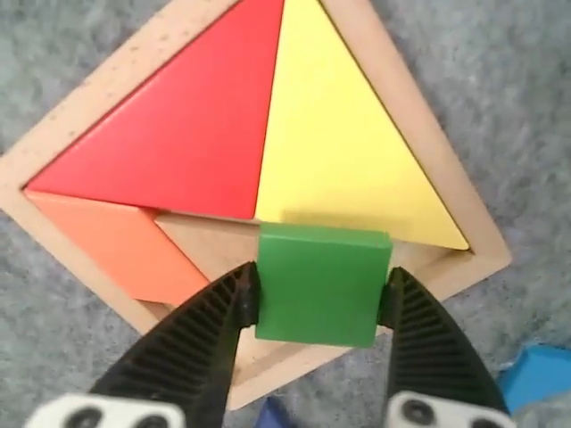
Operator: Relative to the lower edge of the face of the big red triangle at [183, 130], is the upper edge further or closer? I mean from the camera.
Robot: closer
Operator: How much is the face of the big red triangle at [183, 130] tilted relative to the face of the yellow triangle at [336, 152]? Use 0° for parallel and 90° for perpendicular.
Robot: 1 degree
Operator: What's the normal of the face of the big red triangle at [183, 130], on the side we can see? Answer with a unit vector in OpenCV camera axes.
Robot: x=0.02, y=0.40, z=-0.92
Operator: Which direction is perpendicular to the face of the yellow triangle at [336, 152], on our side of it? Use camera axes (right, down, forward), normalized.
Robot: x=0.00, y=0.41, z=-0.91
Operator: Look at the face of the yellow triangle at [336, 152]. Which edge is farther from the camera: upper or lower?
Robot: the lower edge
